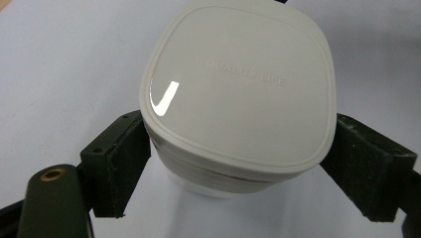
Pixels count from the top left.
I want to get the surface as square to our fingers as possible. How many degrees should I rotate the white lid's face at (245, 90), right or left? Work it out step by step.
Normal (right, down, forward): x=0.07, y=-0.31, z=-0.95
Fingers: x=0.00, y=-0.30, z=0.95
Result: Turn it 5° left.
